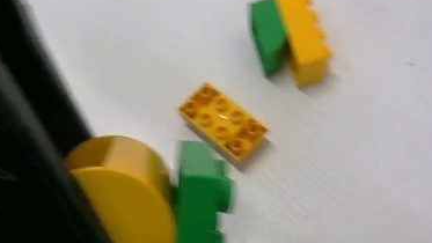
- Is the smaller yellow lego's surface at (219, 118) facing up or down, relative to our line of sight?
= up
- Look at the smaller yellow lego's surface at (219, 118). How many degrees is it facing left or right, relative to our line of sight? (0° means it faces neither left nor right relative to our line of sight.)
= left by 7°
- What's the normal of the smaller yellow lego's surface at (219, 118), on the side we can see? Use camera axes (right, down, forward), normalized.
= (-0.11, -0.44, -0.89)
